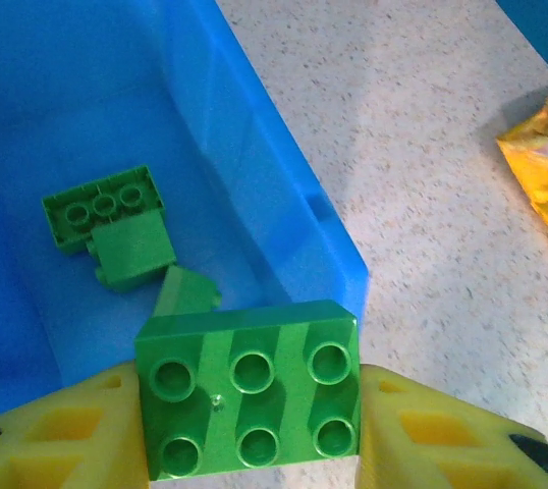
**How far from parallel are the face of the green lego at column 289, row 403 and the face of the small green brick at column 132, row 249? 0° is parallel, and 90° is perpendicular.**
21 degrees

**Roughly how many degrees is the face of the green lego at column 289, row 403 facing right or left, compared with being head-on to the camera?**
9 degrees right

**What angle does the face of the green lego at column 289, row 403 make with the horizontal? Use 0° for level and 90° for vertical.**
24 degrees

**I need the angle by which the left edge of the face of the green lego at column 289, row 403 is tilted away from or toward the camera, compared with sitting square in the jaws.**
3 degrees toward

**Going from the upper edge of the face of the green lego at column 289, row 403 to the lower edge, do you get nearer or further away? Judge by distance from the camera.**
Further away

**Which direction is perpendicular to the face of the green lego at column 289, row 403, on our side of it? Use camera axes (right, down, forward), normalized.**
x=0.10, y=0.10, z=-0.99

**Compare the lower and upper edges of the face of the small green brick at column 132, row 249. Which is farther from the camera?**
Upper

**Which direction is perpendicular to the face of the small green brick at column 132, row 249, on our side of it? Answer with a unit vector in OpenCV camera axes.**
x=0.21, y=-0.25, z=-0.95

